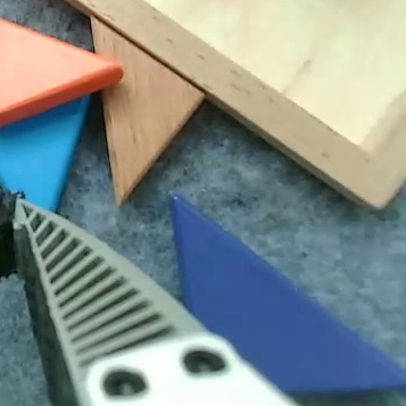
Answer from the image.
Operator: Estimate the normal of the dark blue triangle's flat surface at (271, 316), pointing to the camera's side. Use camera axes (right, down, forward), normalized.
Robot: [0.13, 0.00, -0.99]
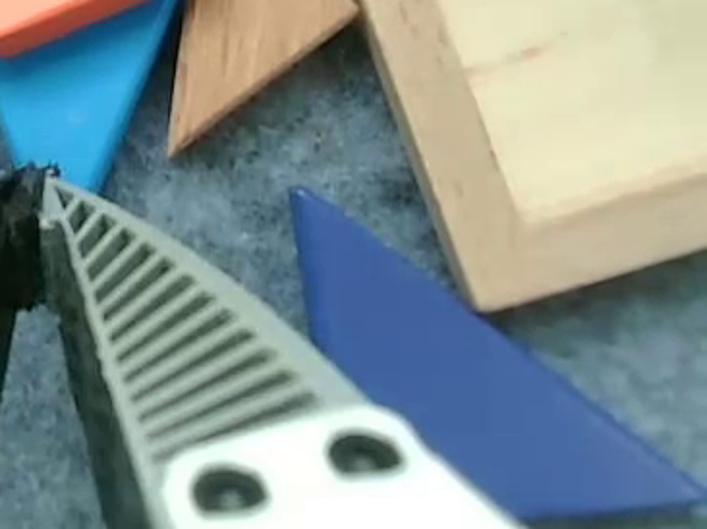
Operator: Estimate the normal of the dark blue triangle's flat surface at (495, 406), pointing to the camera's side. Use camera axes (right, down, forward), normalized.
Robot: [0.17, -0.03, -0.99]
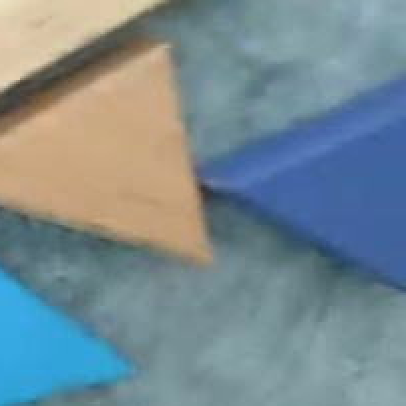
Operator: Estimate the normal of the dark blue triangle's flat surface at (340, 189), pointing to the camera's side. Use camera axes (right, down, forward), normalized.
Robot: [0.60, 0.26, -0.76]
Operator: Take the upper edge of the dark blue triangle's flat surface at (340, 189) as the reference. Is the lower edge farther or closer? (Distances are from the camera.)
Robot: farther
